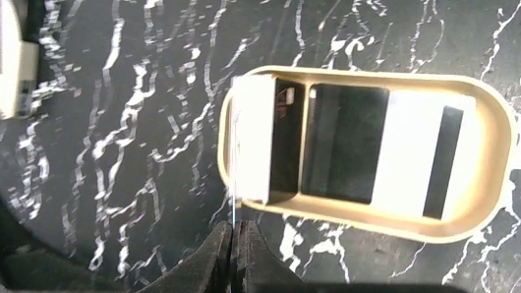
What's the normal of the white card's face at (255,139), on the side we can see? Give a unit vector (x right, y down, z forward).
[-0.33, 0.07, -0.94]

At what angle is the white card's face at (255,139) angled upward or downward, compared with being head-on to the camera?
Downward by 3°.

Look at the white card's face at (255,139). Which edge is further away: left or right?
The left edge.

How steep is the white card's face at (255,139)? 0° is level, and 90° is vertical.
4°.

